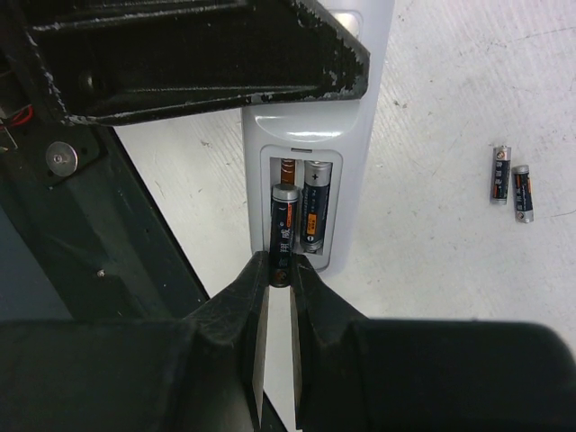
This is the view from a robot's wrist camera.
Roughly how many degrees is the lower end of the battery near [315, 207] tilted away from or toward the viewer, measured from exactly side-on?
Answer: Away from the viewer by 36 deg.
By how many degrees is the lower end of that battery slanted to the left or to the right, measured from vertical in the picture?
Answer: To the left by 5 deg.
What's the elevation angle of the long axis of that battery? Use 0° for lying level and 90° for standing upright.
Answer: 25 deg.
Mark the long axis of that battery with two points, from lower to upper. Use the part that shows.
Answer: [311, 252] and [318, 161]
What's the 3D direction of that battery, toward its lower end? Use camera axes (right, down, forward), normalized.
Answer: [-0.02, 0.80, 0.60]
